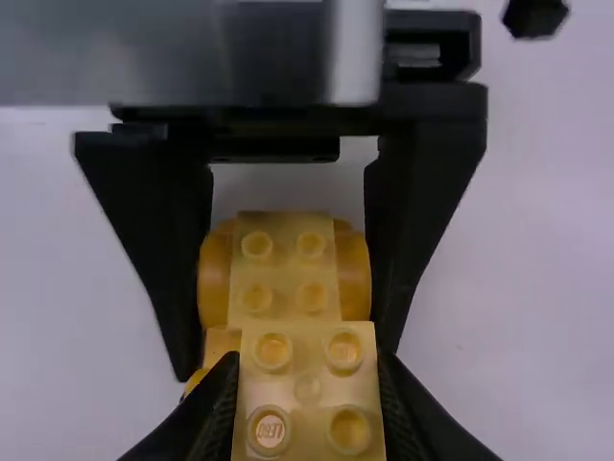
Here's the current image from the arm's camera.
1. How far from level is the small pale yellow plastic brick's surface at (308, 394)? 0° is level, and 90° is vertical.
0 degrees
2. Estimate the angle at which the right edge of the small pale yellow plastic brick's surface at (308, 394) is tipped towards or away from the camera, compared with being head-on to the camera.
Away from the camera by 3 degrees
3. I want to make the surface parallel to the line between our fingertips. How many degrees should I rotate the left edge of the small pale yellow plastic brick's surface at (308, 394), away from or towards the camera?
Turn it away from the camera by 4 degrees
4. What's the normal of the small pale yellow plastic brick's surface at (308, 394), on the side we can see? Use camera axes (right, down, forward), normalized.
x=0.05, y=-0.51, z=-0.86
